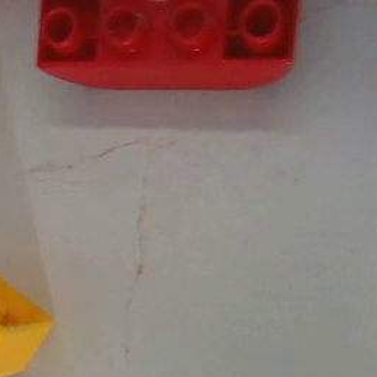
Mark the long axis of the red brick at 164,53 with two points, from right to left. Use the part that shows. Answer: 296,50 and 36,56
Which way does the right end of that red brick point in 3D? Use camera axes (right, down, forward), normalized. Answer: x=0.98, y=0.06, z=-0.21
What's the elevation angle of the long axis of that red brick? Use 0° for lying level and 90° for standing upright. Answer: 1°
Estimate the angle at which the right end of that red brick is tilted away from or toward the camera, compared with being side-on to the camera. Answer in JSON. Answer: {"direction": "toward", "degrees": 16}
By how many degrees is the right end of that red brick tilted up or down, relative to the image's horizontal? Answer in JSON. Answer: {"direction": "up", "degrees": 1}
